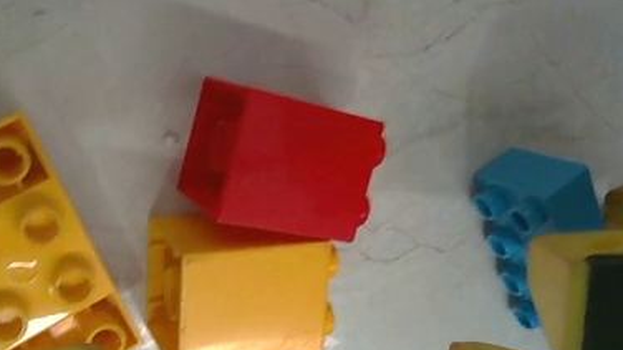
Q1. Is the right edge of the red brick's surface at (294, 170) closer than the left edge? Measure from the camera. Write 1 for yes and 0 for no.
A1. 0

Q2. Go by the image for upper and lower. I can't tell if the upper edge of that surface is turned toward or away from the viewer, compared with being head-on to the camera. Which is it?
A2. toward

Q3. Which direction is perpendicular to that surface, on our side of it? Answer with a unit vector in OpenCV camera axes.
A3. (0.46, 0.20, -0.87)

